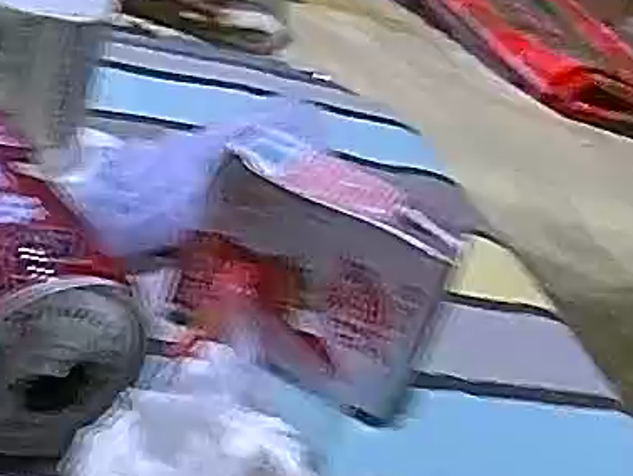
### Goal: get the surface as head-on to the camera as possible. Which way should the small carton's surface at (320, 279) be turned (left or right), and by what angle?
Turn it 17 degrees right.

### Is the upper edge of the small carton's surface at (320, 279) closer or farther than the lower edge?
Closer.

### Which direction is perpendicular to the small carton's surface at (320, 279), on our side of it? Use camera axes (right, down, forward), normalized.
(-0.29, 0.22, -0.93)

